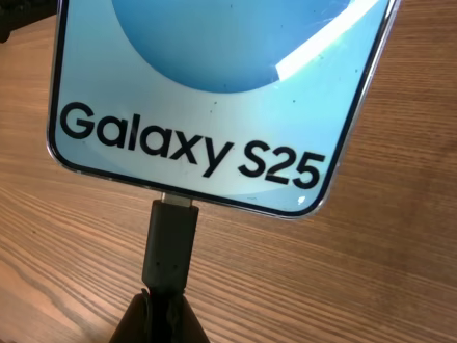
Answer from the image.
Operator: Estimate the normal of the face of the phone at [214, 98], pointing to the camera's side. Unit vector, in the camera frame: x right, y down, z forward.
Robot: [0.05, 0.19, -0.98]
